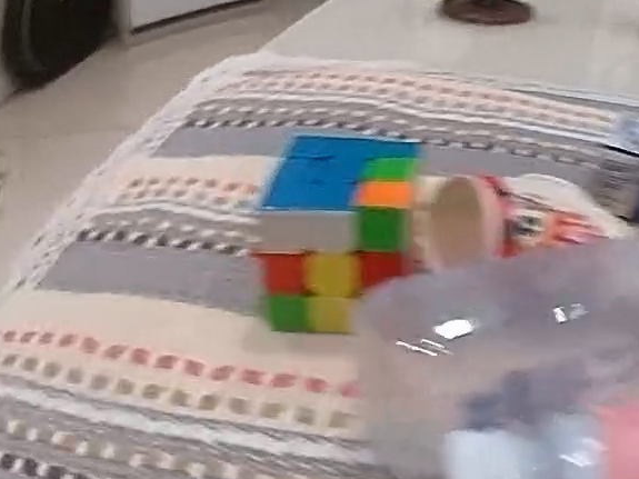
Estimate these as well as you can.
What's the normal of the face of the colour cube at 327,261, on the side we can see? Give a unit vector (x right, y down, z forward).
x=-0.21, y=0.52, z=-0.82
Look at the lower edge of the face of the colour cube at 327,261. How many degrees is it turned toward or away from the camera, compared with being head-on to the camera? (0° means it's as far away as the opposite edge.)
34° away.
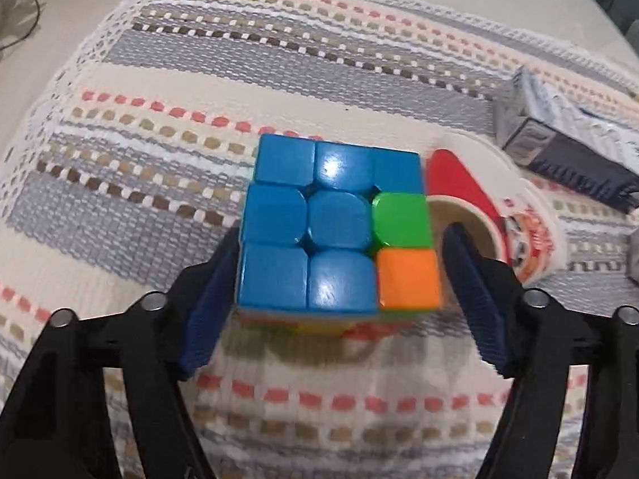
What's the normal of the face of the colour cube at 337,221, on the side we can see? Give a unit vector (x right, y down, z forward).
x=0.10, y=-0.36, z=-0.93
